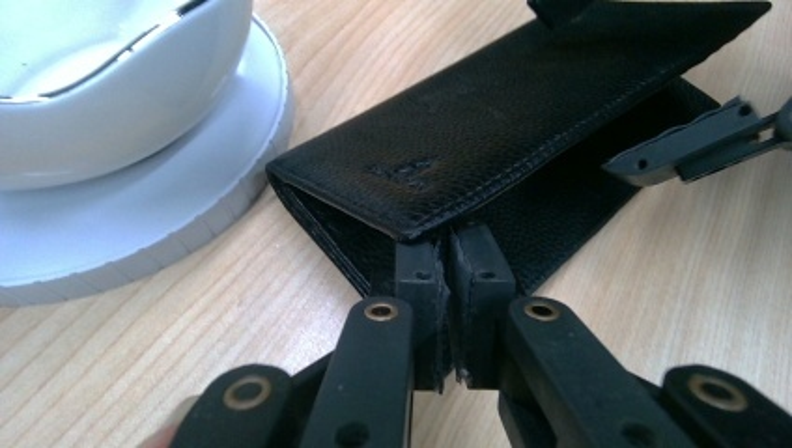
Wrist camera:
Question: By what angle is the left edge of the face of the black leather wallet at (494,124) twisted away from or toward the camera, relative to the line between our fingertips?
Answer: 12° away.

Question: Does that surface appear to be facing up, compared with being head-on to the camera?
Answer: Yes.

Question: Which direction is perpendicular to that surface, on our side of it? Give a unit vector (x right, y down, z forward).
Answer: [-0.21, -0.71, -0.67]

